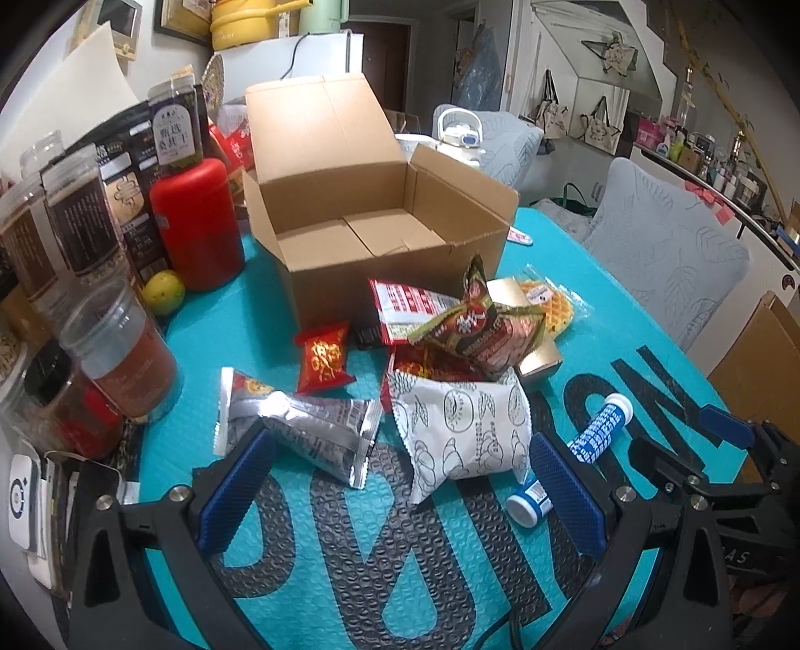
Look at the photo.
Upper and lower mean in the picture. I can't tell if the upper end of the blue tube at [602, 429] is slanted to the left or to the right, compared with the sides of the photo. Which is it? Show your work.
Ends: upper [626, 397]; lower [577, 459]
Result: right
